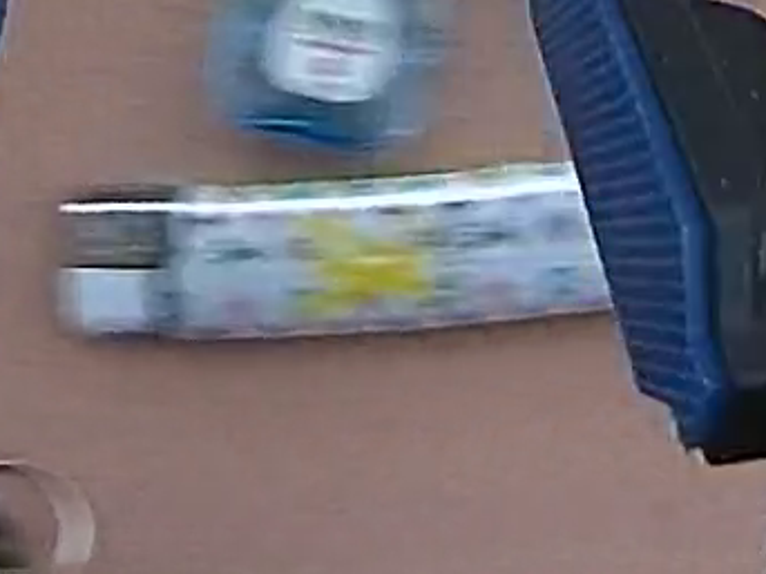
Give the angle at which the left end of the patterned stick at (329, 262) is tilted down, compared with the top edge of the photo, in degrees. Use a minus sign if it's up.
4
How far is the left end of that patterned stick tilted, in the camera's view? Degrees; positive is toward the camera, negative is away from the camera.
-7
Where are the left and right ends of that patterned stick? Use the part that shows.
(54, 269) and (603, 236)
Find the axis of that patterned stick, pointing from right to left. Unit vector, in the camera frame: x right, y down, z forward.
(-0.99, 0.07, 0.09)
